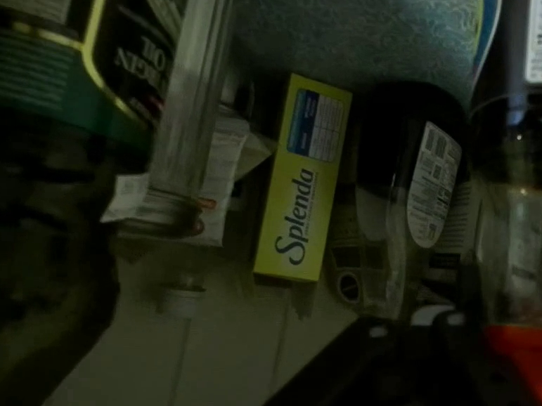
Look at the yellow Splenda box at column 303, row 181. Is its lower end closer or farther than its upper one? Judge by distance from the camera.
Closer.
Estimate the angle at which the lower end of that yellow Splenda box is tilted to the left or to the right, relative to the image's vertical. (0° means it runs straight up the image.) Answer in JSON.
{"direction": "left", "degrees": 10}
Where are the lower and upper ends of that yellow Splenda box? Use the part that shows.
column 286, row 278 and column 320, row 80
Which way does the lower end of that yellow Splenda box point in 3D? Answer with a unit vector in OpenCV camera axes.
(-0.17, 0.98, -0.12)
